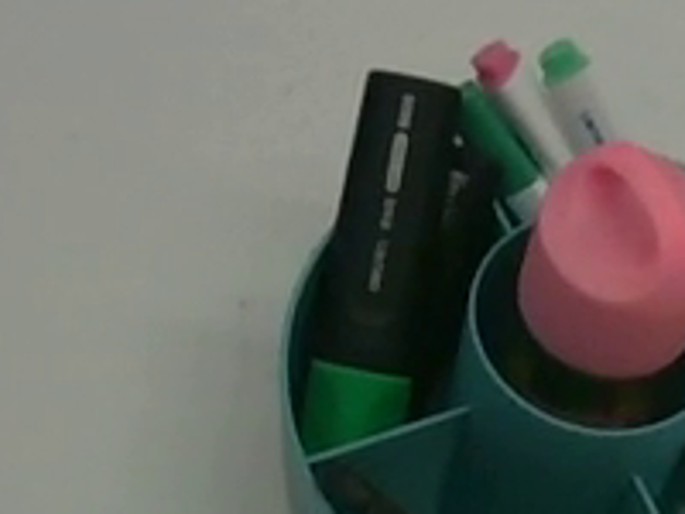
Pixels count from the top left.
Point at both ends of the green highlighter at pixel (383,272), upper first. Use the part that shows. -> (424,79) and (344,457)
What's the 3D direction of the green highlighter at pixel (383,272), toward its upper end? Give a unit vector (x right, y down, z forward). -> [0.22, -0.98, 0.04]
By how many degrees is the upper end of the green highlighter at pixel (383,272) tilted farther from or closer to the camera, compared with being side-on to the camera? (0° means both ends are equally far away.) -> Farther by 2°
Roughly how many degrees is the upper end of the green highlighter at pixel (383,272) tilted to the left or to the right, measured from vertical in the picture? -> Right by 12°
